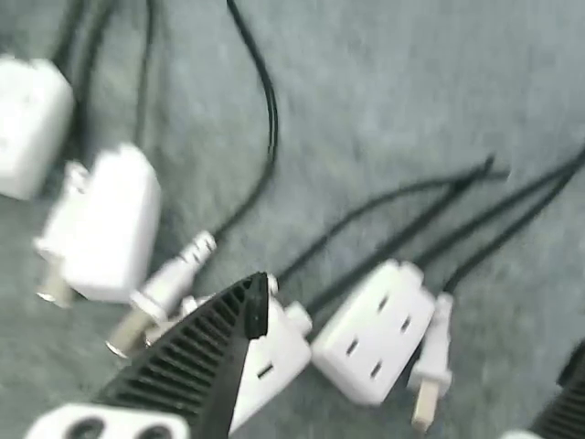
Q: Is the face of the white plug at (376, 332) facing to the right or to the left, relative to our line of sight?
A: To the right
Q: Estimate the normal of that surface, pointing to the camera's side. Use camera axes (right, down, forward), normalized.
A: [0.22, -0.36, -0.91]
